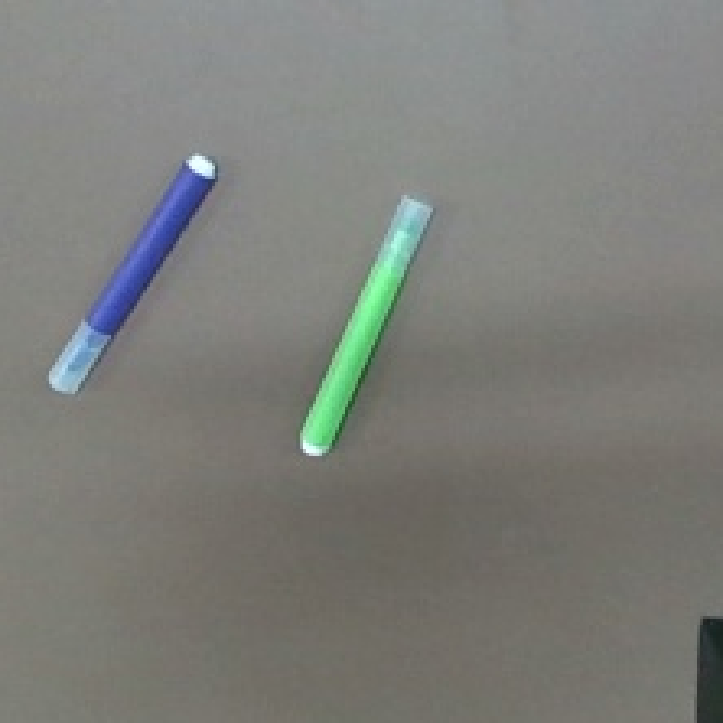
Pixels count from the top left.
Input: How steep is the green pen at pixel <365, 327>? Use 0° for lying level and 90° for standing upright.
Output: 3°
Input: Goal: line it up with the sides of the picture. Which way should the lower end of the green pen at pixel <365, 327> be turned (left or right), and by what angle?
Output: turn it 24° right
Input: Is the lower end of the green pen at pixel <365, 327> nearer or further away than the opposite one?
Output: further away
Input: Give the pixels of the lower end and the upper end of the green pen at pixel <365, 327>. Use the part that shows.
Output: <309, 455> and <419, 201>
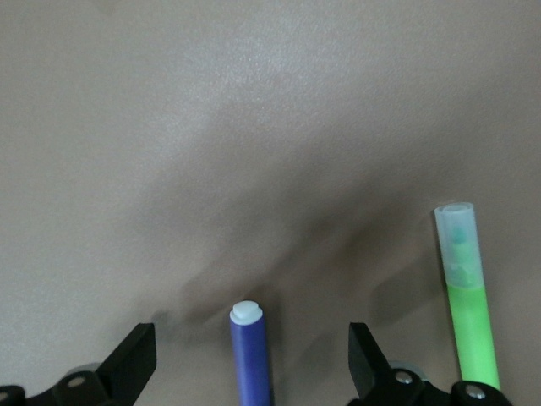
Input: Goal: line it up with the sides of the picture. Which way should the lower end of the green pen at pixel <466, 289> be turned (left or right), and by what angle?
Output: turn it 10° left
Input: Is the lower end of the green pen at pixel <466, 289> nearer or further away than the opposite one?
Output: further away
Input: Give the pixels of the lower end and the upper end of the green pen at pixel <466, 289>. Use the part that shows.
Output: <483, 387> and <452, 204>
